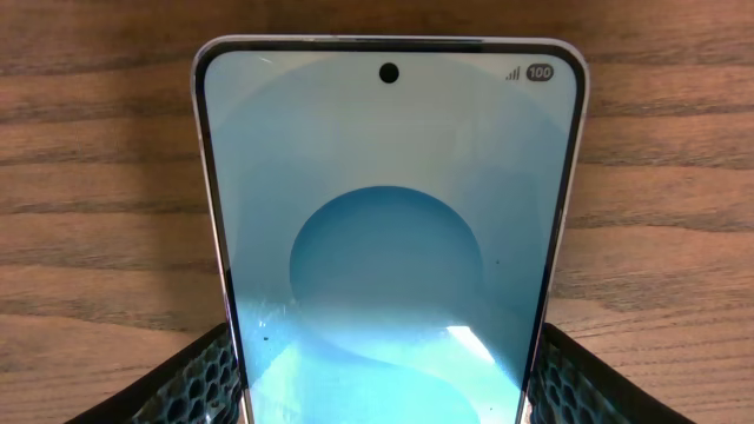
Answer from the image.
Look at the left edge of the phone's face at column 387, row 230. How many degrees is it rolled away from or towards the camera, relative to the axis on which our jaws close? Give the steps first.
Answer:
Normal (right, down, forward): (-0.01, 0.36, -0.93)
Line between the fingertips: (1.00, 0.01, -0.01)
Result: 0 degrees.
